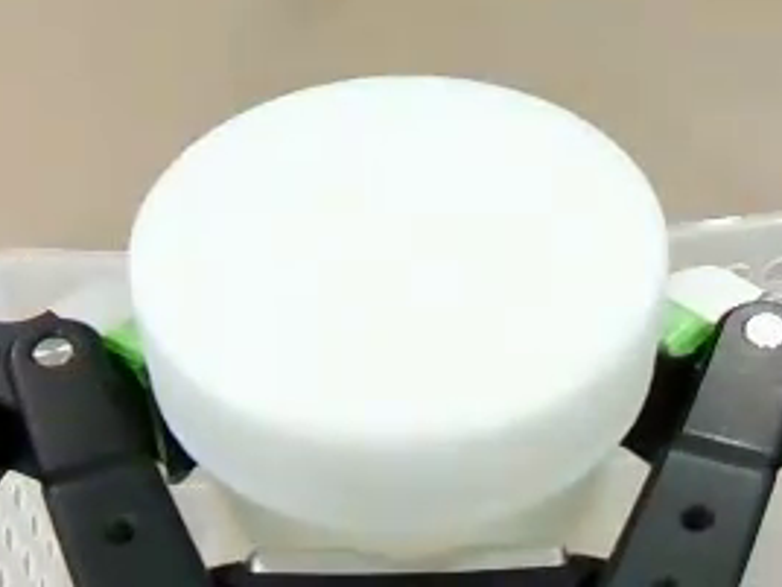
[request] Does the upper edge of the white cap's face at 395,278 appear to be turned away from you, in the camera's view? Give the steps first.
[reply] Normal (right, down, forward): (-0.07, -0.67, -0.74)
Result: Yes.
